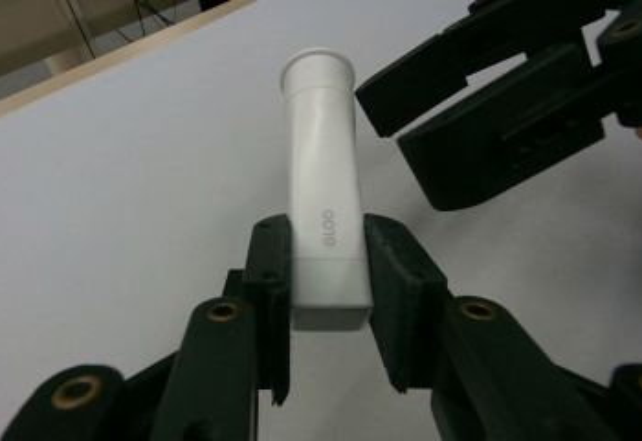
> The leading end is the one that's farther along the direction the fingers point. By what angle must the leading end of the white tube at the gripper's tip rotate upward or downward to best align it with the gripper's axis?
Turn it 42° down
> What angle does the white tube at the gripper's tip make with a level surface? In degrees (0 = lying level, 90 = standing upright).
14°
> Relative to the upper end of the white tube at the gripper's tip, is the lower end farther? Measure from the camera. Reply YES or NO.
NO
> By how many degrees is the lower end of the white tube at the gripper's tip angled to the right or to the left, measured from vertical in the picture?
3° right
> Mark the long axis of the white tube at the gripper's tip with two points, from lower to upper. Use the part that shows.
(333, 330) and (316, 48)
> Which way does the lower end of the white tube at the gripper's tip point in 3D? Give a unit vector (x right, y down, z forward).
x=0.04, y=0.86, z=-0.50
